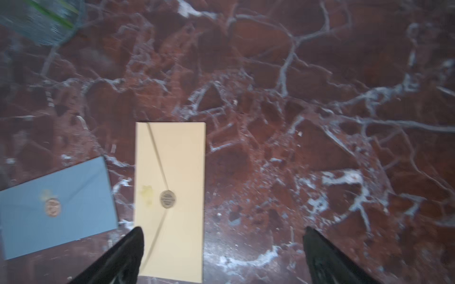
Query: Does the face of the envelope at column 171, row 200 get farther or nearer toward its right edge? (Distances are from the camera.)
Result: nearer
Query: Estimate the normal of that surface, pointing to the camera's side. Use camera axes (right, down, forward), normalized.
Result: x=-0.09, y=-0.06, z=-0.99
